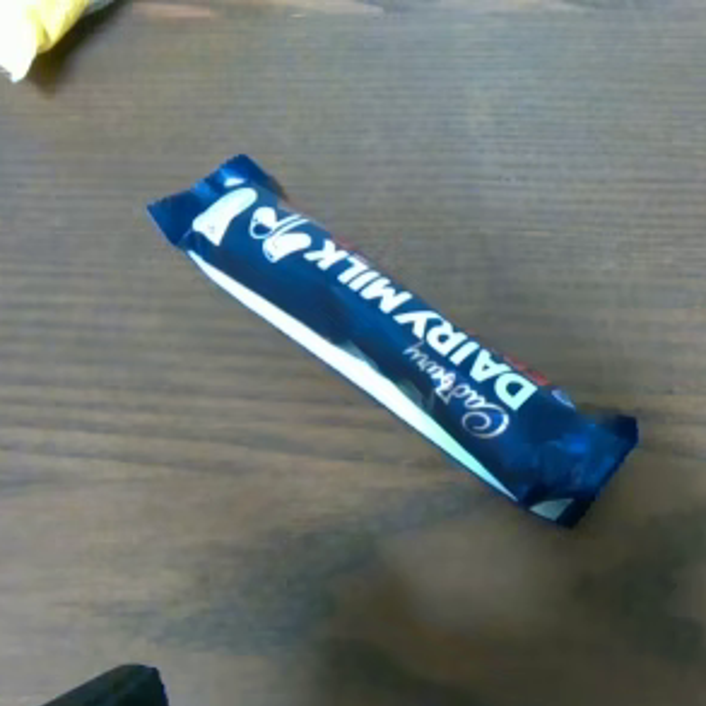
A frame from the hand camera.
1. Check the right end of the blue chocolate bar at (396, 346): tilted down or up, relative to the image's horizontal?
down
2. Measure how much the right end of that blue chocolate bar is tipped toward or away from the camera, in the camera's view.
toward the camera by 28 degrees
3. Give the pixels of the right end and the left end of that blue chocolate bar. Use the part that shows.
(598, 496) and (169, 179)
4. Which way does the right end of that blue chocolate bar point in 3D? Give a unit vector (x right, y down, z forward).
(0.71, 0.54, -0.46)
